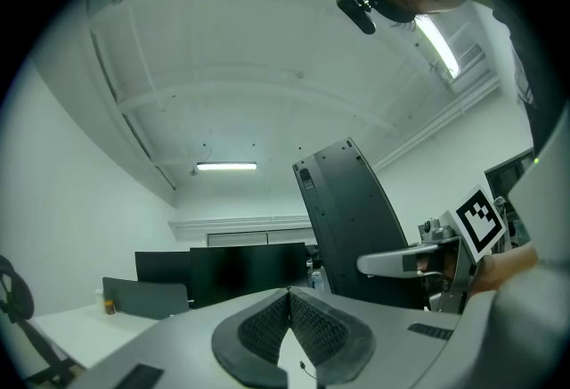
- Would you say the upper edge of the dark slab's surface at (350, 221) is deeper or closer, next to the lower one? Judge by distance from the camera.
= Deeper
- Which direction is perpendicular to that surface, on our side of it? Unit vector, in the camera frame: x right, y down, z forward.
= x=-0.49, y=-0.36, z=-0.80
